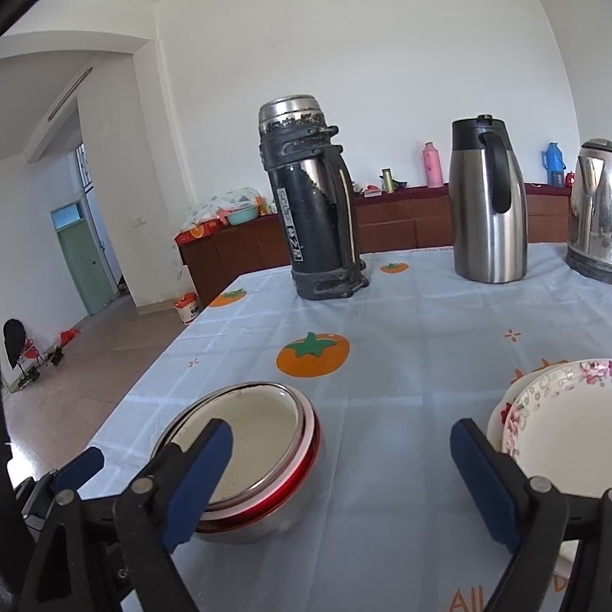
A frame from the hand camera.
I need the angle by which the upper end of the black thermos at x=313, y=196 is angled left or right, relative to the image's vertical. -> 13 degrees left
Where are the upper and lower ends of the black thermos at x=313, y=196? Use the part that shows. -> x=289, y=95 and x=337, y=300
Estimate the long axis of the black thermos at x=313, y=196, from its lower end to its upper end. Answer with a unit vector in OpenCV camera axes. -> x=-0.25, y=-0.89, z=-0.38
